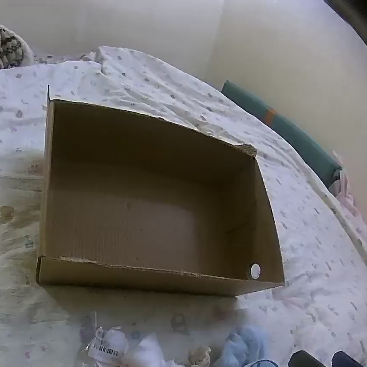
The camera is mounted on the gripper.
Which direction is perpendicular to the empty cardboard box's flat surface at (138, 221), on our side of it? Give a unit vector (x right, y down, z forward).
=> x=0.50, y=-0.54, z=-0.67
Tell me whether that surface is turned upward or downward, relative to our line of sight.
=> up
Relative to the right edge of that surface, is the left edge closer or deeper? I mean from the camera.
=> closer
